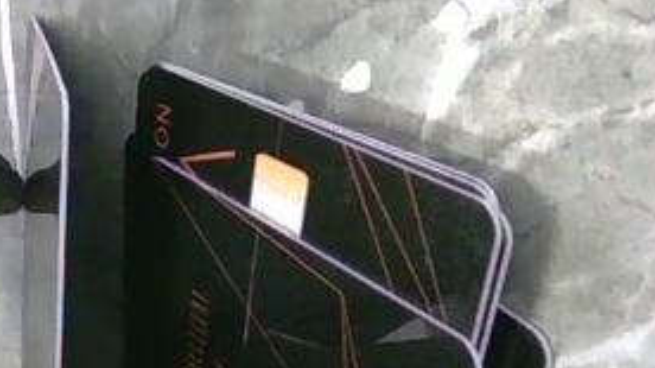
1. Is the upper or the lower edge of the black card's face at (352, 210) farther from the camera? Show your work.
Normal (right, down, forward): [-0.72, 0.09, -0.69]
Result: lower
